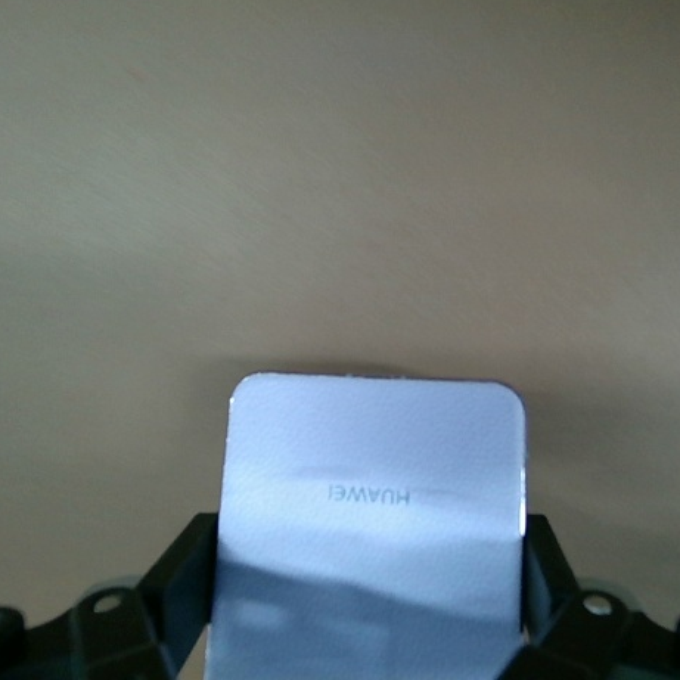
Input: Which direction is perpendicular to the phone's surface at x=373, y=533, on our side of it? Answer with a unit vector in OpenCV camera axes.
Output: (-0.17, -0.17, -0.97)
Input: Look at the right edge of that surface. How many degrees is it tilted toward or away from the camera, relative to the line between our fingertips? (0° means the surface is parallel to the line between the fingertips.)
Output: Toward the camera by 3°
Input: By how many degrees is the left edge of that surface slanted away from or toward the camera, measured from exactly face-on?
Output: Away from the camera by 6°
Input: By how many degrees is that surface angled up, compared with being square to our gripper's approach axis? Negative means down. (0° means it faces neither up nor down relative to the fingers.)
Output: 18
